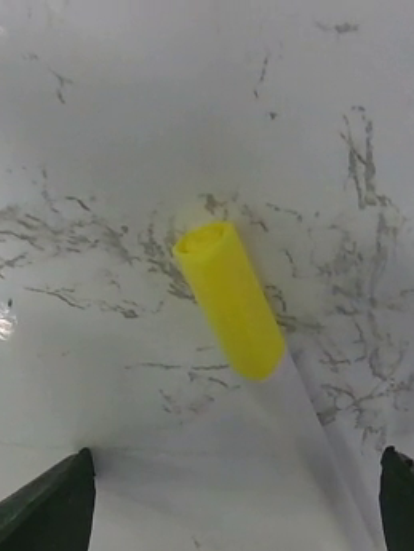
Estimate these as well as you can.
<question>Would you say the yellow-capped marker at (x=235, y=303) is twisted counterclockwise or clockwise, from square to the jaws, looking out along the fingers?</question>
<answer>CCW.</answer>
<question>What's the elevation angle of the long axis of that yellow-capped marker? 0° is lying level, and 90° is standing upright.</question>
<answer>1°.</answer>
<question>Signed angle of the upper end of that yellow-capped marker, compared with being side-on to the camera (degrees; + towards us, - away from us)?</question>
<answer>30</answer>
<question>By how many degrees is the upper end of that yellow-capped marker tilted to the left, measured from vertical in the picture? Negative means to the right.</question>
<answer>24</answer>
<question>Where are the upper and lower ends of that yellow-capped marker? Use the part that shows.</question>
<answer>(x=201, y=227) and (x=267, y=376)</answer>
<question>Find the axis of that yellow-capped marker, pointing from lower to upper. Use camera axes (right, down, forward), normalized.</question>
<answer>(-0.38, -0.82, -0.44)</answer>
